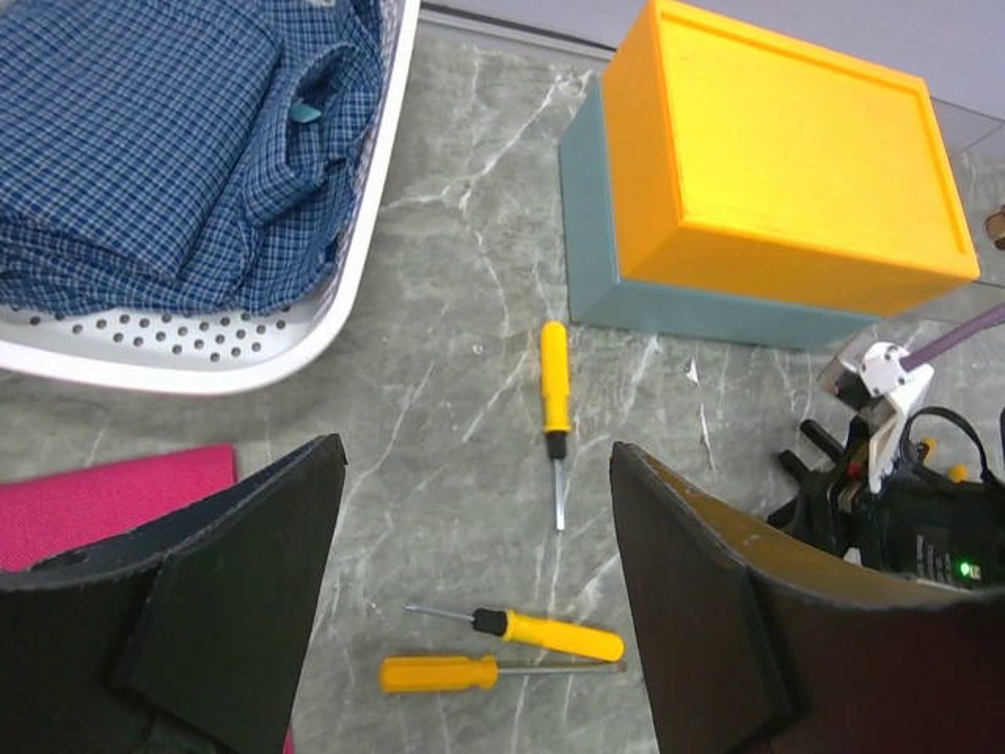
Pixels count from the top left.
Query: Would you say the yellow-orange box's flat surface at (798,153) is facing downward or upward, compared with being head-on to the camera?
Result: Upward.
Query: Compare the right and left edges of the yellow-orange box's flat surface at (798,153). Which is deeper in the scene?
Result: The right edge.
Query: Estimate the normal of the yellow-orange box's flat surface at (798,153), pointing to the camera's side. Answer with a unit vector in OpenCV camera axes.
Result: x=0.32, y=-0.30, z=-0.90
